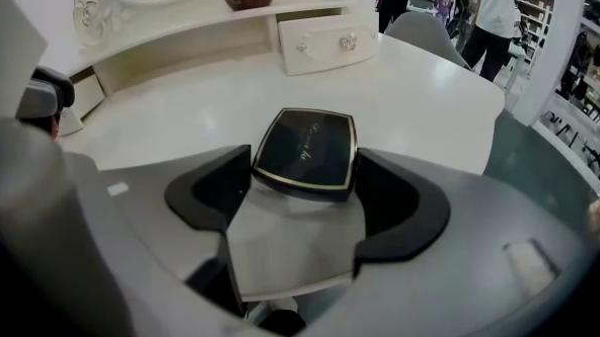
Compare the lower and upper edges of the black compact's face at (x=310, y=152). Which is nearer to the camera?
Lower

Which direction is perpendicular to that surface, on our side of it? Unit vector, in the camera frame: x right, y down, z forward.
(-0.08, -0.41, -0.91)

